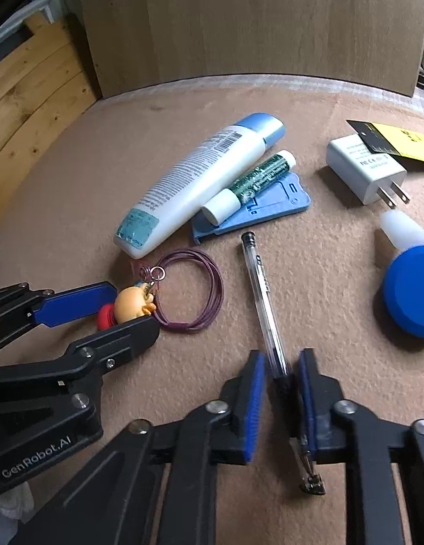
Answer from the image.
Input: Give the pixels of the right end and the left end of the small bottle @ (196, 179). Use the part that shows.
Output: (277, 116) and (125, 253)
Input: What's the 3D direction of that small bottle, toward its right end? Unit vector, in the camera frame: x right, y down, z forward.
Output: (0.63, -0.75, 0.19)
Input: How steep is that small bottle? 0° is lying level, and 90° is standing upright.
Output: 3°
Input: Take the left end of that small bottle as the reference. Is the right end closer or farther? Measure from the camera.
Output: farther
